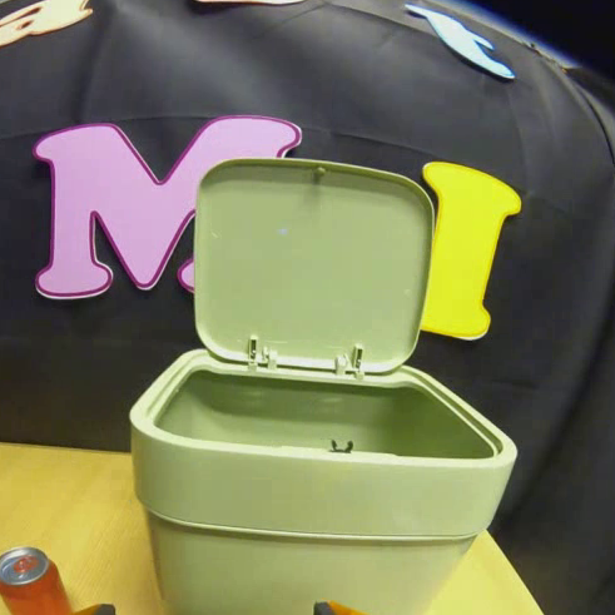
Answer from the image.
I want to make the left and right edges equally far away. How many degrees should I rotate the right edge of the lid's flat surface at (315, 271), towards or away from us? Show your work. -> Normal (right, down, forward): (0.08, 0.14, -0.99)
Result: Turn it towards us by 6 deg.
